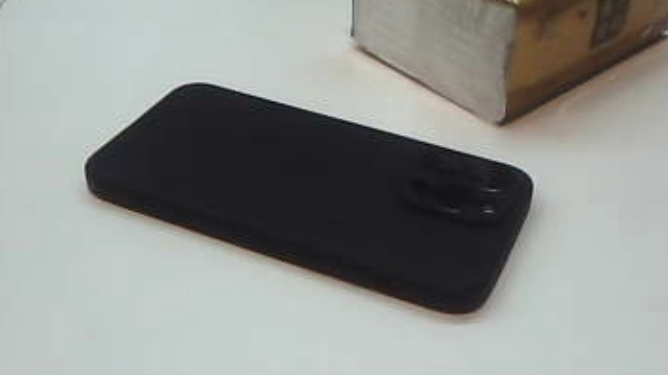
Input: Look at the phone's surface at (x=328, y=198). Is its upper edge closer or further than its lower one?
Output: further
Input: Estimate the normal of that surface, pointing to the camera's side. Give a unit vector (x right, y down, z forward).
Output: (-0.01, -0.78, -0.63)
